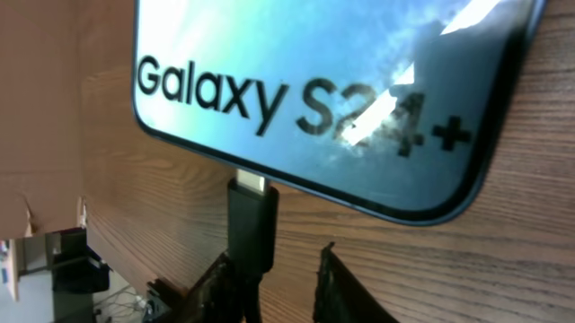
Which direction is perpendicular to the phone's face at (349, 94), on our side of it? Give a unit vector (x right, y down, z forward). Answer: (-0.45, 0.15, -0.88)
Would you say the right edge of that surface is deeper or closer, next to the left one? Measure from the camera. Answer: Closer.
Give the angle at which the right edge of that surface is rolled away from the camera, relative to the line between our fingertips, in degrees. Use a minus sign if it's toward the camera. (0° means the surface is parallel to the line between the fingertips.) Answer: -27
